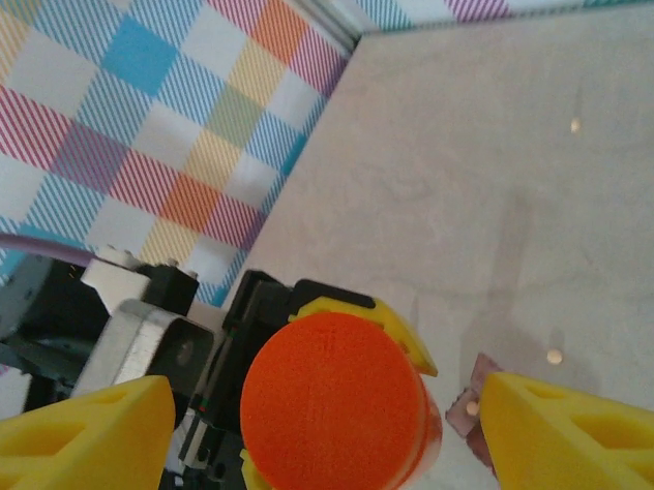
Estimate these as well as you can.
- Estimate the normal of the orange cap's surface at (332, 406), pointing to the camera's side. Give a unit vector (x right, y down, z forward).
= (-0.19, -0.45, -0.87)
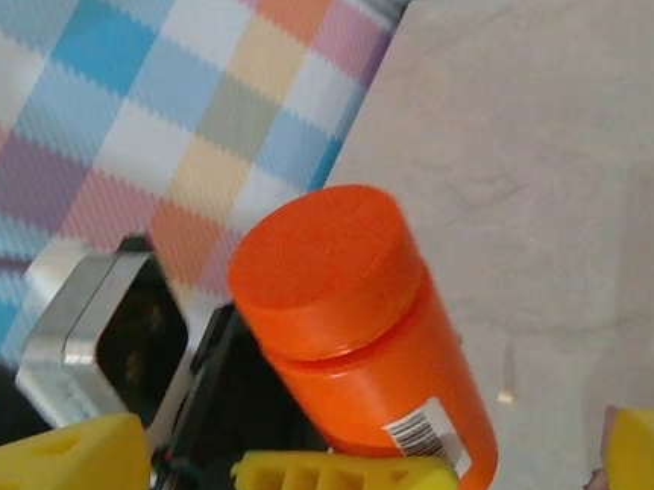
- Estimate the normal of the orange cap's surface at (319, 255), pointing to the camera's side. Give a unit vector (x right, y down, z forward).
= (-0.35, -0.73, -0.60)
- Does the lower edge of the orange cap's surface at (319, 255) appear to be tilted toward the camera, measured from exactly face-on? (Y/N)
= Y
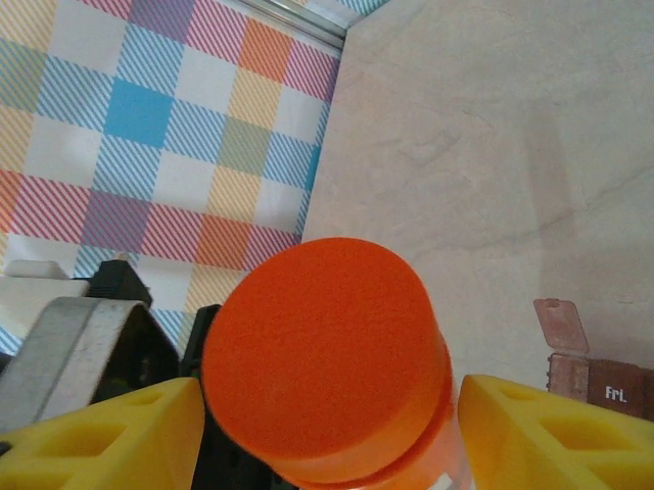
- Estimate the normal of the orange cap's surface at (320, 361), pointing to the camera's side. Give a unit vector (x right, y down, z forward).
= (-0.22, -0.60, -0.77)
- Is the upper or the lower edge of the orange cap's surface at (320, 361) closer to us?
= lower
